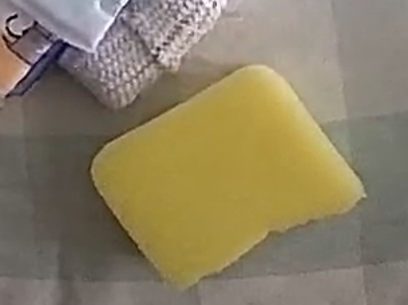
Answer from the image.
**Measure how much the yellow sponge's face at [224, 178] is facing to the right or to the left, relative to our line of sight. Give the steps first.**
Normal (right, down, forward): x=-0.07, y=0.09, z=-0.99
Result: 3 degrees to the left

